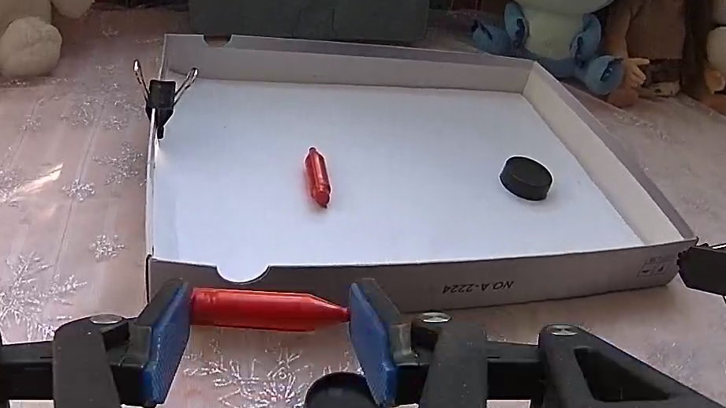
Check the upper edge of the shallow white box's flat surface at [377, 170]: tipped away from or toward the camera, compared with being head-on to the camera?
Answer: away
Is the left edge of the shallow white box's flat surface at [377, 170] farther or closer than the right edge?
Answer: closer
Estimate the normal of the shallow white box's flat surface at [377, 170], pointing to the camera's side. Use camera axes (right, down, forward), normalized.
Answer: x=0.21, y=-0.77, z=-0.61
